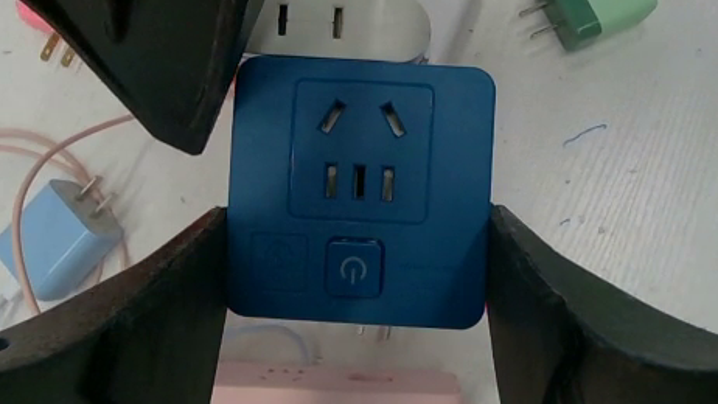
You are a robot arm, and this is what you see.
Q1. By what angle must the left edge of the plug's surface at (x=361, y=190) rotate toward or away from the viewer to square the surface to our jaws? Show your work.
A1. Normal (right, down, forward): [-0.10, 0.08, -0.99]
Line between the fingertips: [1.00, 0.01, -0.04]
Result: turn it toward the viewer by 3 deg

